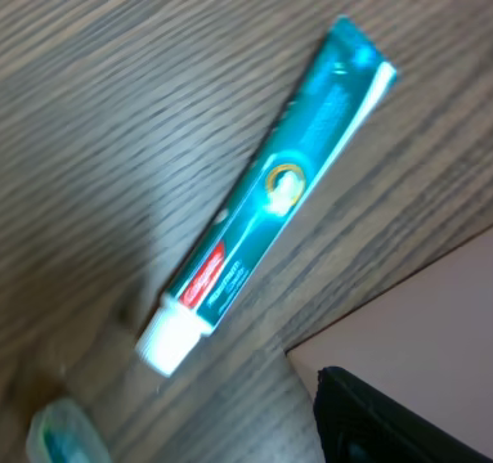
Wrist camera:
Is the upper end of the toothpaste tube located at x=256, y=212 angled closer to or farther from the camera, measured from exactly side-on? Farther
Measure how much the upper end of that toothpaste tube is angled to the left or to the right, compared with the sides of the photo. 35 deg right
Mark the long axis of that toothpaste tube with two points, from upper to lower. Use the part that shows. x=379, y=35 and x=150, y=365
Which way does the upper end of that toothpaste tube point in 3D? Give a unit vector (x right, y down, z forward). x=0.54, y=-0.80, z=0.25
